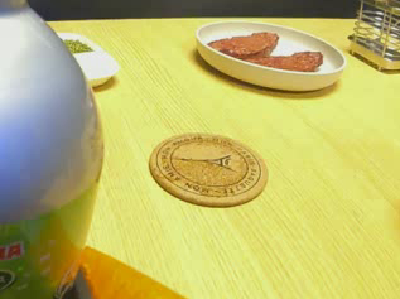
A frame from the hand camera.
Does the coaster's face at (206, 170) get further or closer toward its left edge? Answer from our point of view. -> Closer
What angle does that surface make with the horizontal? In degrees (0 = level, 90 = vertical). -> 5°
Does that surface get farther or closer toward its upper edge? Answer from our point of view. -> Farther
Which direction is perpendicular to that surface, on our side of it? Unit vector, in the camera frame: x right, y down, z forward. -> (0.17, -0.82, -0.54)
